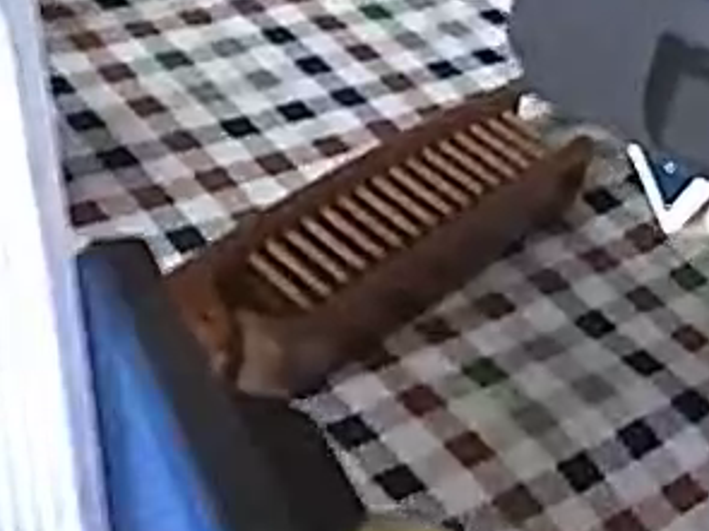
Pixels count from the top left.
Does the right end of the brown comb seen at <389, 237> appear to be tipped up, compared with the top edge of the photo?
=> yes
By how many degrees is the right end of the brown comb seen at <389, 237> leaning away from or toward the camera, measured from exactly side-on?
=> 45° away
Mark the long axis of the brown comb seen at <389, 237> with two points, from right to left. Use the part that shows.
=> <570, 111> and <203, 355>
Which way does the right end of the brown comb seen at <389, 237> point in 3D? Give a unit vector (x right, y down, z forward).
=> x=0.62, y=-0.39, z=0.68
